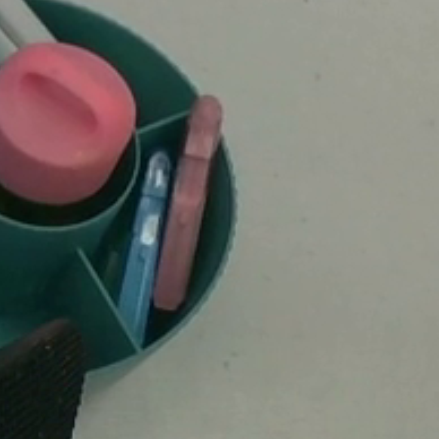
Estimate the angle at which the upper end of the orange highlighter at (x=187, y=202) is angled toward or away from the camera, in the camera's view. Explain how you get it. Ends: upper (x=209, y=95); lower (x=166, y=310)
Axis, lower to upper (right, down, forward): x=0.20, y=-0.98, z=-0.07
Result: Toward the camera by 4 degrees.
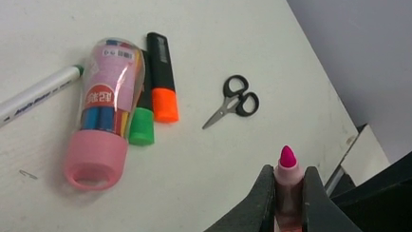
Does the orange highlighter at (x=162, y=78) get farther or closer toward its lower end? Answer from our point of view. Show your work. Ends: lower (x=168, y=122); upper (x=155, y=32)
Axis, upper to lower (right, down, forward): x=0.15, y=0.90, z=-0.41
Result: Closer.
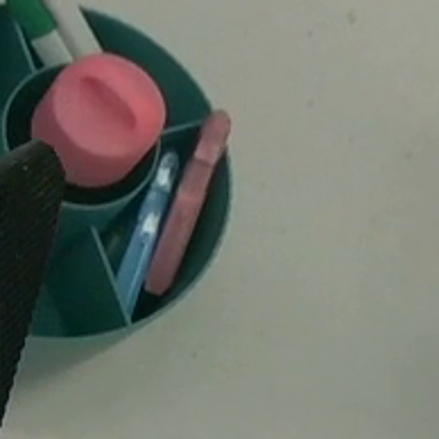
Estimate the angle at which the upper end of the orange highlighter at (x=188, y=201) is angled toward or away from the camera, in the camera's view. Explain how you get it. Ends: upper (x=222, y=110); lower (x=153, y=294)
Axis, lower to upper (right, down, forward): x=0.34, y=-0.94, z=-0.08
Result: Toward the camera by 4 degrees.
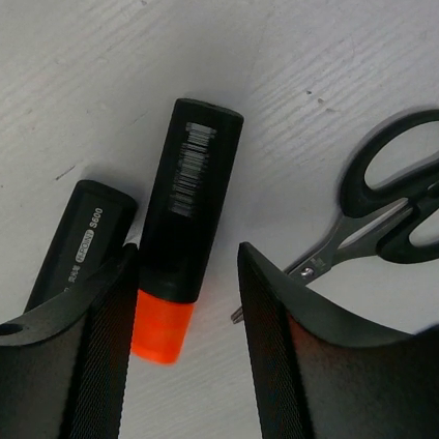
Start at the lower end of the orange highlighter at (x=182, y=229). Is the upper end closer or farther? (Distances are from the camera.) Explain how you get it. Ends: upper (x=210, y=103); lower (x=152, y=361)
Axis, lower to upper (right, down, forward): x=0.23, y=-0.93, z=-0.30
Result: Closer.
